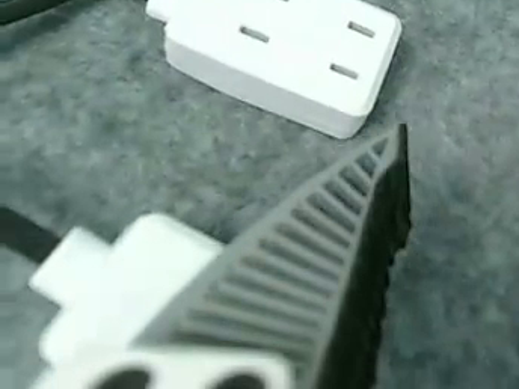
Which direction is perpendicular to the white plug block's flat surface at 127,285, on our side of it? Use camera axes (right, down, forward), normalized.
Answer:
(0.05, -0.24, -0.97)
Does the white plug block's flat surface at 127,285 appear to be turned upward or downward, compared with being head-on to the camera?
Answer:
up
